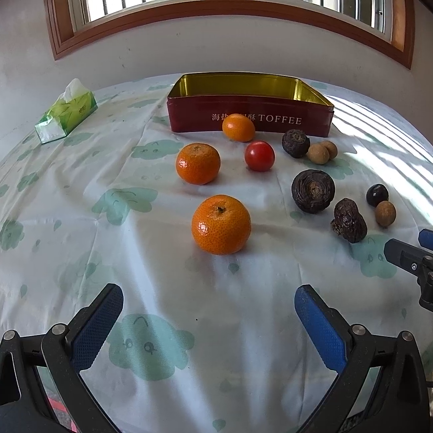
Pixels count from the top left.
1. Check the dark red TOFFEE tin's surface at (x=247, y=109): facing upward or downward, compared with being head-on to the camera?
downward
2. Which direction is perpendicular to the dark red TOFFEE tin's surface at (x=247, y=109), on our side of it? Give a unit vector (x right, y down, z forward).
x=0.00, y=0.76, z=-0.65
